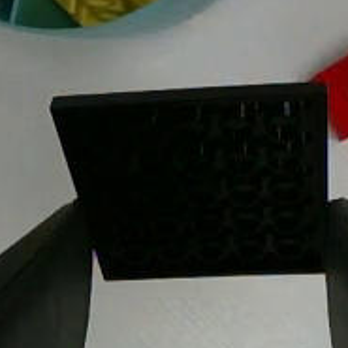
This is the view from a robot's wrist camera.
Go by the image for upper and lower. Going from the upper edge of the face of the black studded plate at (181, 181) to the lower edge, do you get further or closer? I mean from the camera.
further
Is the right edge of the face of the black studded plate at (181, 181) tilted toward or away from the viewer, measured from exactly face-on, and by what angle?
4 degrees toward the viewer
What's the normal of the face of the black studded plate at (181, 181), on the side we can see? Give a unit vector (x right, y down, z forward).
x=-0.05, y=0.65, z=-0.76
